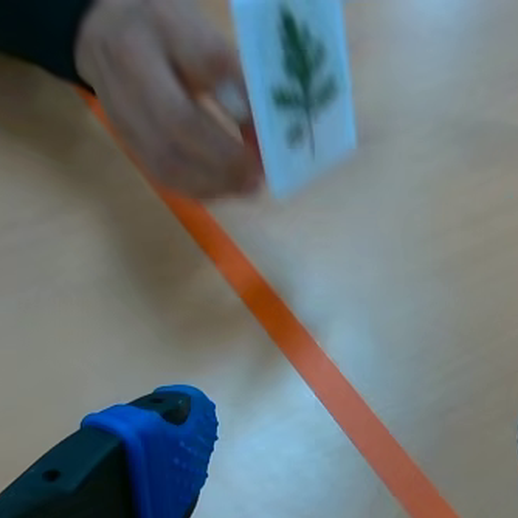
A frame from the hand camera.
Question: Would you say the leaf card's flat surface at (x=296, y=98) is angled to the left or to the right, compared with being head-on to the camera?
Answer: To the right.

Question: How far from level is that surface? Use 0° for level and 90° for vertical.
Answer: 74 degrees.

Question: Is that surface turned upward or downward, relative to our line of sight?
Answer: Downward.

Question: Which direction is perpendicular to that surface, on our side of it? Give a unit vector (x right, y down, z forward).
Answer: x=0.64, y=0.35, z=-0.68

